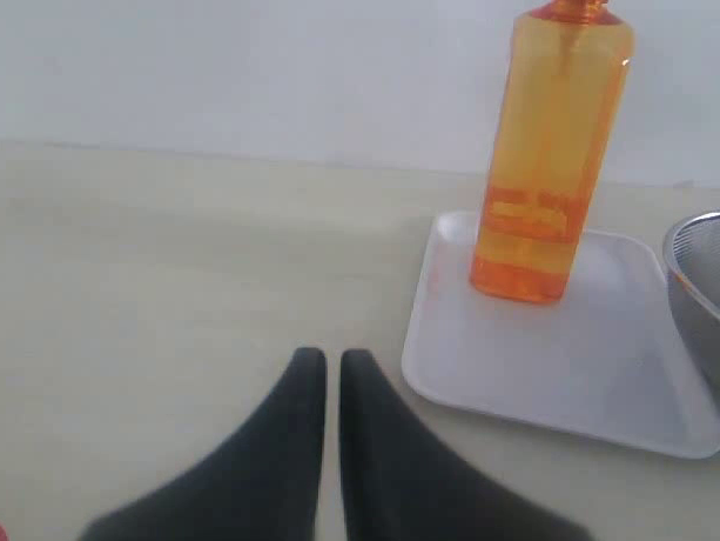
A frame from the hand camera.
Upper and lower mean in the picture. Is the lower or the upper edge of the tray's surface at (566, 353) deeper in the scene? upper
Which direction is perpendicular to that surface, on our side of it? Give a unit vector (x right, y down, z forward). (0.06, -0.83, -0.55)
